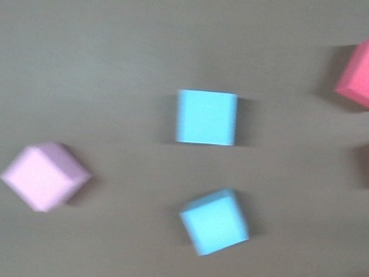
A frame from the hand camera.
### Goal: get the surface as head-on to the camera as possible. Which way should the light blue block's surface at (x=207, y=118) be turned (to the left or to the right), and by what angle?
turn it 4 degrees right

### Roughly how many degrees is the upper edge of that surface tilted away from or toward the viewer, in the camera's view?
0 degrees

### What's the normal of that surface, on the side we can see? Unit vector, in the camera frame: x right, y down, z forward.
(-0.13, 0.06, -0.99)

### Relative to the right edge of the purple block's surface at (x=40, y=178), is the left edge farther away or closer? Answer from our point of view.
farther away

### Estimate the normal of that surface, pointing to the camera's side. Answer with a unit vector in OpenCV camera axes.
(-0.13, 0.10, -0.99)

